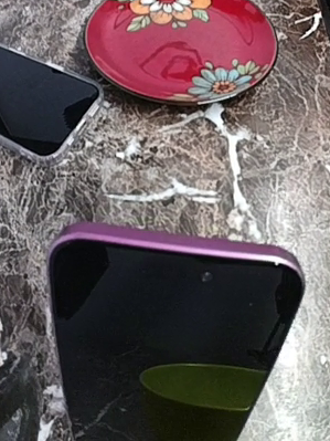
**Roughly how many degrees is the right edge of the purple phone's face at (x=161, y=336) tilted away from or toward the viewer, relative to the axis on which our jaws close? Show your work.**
Normal (right, down, forward): (-0.06, 0.46, -0.88)
Line between the fingertips: (1.00, -0.01, -0.08)
Result: 0°

